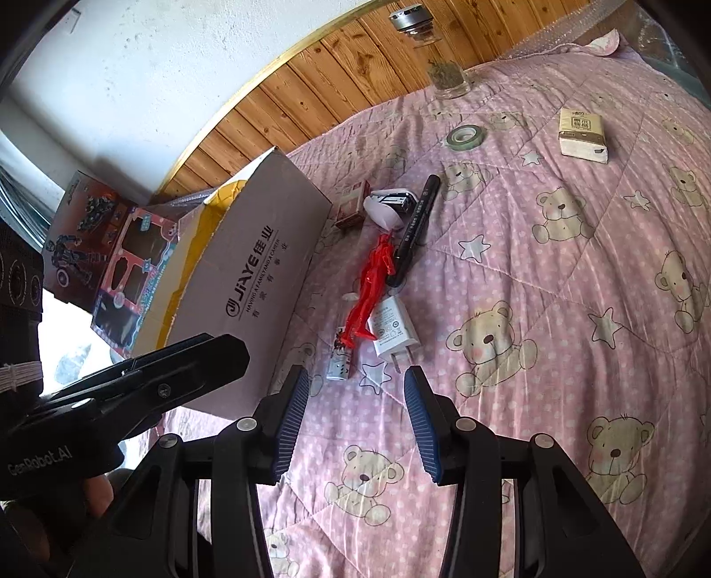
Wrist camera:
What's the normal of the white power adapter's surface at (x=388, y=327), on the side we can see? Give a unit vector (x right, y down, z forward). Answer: x=-0.55, y=-0.48, z=-0.68
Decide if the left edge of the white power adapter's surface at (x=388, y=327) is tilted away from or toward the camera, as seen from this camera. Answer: Away.
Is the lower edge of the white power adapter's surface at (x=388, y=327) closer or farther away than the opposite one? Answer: Closer.
